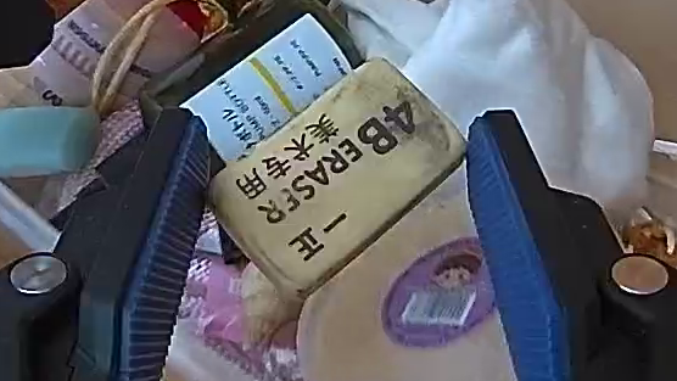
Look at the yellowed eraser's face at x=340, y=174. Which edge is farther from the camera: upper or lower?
upper
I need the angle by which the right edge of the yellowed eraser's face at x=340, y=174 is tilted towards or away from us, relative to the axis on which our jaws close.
7 deg away
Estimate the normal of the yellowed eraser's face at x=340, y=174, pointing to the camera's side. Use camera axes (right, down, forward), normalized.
[0.13, -0.25, -0.96]
